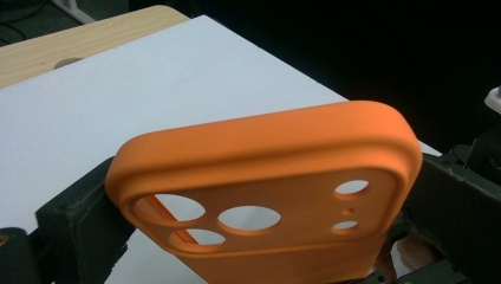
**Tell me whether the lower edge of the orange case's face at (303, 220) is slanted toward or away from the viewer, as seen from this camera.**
Away from the viewer

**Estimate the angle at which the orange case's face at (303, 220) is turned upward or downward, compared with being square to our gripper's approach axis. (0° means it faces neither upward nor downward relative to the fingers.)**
Downward by 29°

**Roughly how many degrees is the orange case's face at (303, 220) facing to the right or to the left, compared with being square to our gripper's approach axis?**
To the right by 2°

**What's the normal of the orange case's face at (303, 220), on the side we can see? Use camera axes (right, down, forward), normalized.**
x=0.02, y=0.72, z=-0.69

